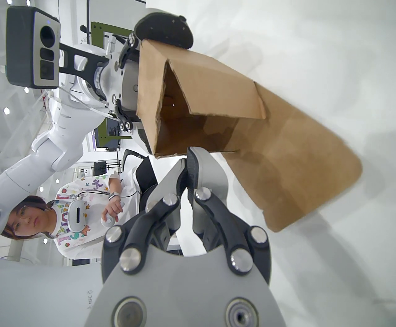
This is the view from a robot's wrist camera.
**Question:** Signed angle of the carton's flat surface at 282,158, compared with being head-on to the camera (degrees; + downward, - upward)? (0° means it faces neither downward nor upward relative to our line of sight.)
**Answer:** 5

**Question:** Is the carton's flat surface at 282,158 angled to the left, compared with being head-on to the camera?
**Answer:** yes

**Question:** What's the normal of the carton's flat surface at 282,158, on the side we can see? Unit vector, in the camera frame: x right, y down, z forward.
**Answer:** [-0.83, 0.10, -0.55]

